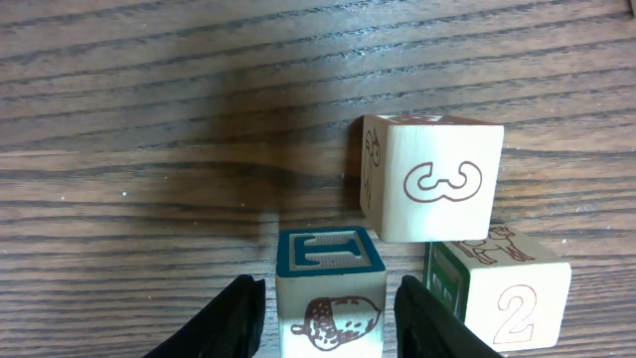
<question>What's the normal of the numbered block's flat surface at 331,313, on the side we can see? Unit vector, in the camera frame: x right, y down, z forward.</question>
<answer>[0.08, 0.26, -0.96]</answer>
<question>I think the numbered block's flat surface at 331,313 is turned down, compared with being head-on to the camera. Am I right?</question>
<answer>Yes.</answer>
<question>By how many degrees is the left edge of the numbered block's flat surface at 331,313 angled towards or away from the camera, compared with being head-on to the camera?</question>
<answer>9° towards.</answer>
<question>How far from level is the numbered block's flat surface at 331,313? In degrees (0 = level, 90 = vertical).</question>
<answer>0°.</answer>
